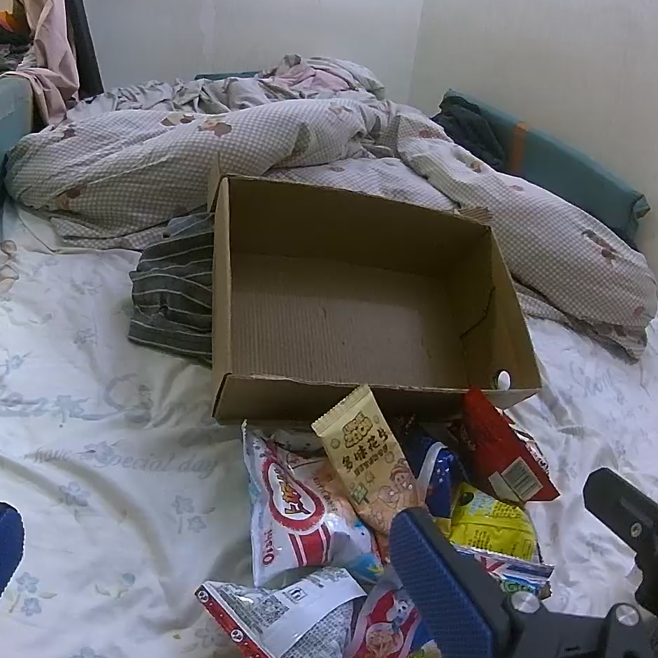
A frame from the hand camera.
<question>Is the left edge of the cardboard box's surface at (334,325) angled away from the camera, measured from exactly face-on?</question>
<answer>no</answer>
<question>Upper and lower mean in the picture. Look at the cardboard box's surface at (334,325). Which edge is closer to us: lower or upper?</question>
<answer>lower</answer>
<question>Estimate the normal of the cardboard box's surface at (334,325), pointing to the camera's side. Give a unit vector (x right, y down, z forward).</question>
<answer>x=0.33, y=-0.50, z=-0.80</answer>
